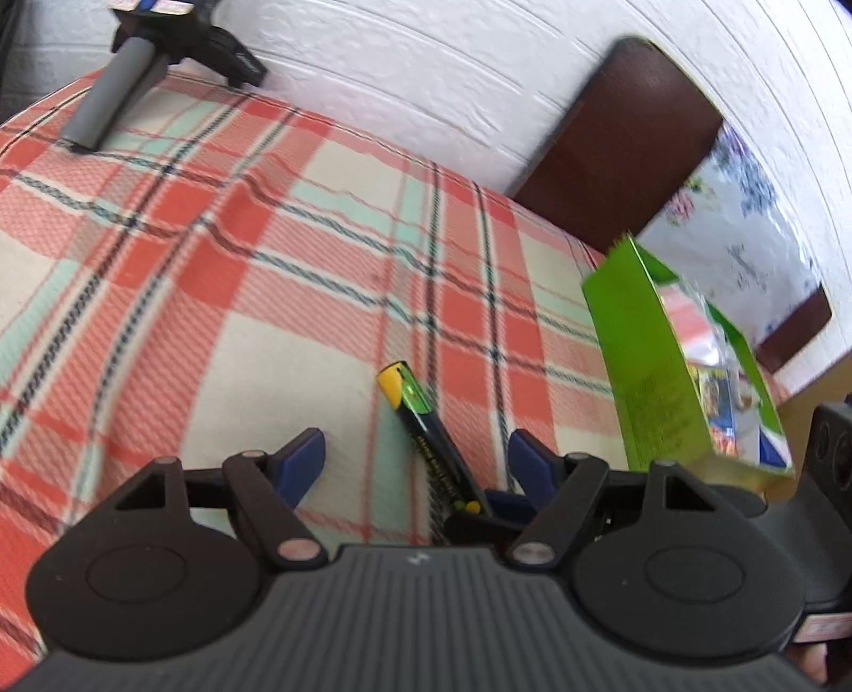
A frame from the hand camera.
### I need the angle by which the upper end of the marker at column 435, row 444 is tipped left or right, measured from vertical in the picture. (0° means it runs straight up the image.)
Left by 31 degrees.

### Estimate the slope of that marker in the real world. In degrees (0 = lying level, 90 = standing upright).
2 degrees.

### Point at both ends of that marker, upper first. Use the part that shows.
column 387, row 366 and column 483, row 521

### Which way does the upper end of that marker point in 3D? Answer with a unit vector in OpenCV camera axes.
x=-0.52, y=-0.82, z=0.24

